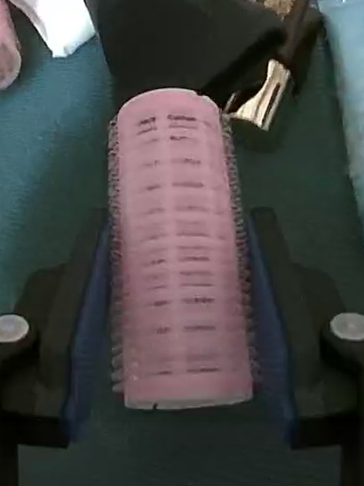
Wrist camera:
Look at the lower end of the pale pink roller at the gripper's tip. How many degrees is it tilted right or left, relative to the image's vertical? 5° right.
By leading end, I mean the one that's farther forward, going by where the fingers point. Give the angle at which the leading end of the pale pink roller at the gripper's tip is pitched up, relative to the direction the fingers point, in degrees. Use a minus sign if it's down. 39
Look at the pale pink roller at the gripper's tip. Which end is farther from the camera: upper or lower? Upper.
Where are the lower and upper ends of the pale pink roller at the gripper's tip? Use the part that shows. (192, 407) and (163, 89)
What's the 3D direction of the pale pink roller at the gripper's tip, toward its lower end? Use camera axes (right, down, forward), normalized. (0.09, 0.94, -0.32)
